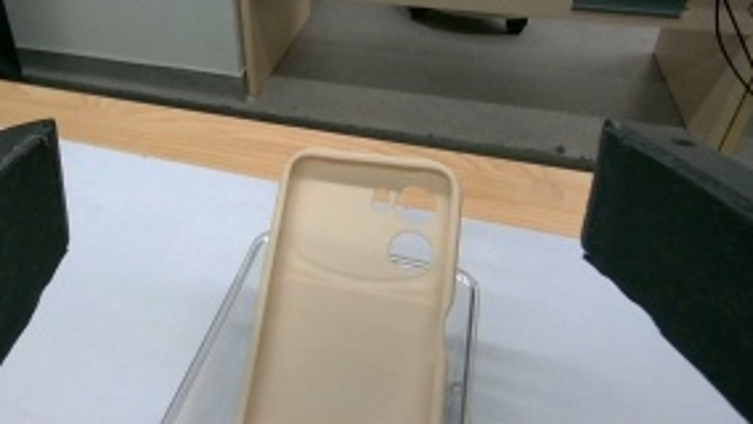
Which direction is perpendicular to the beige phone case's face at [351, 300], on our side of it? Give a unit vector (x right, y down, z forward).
[-0.02, -0.25, -0.97]

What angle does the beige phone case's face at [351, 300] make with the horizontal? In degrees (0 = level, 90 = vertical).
33°

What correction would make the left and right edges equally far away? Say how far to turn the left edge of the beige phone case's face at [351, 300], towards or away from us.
turn it 4° towards us

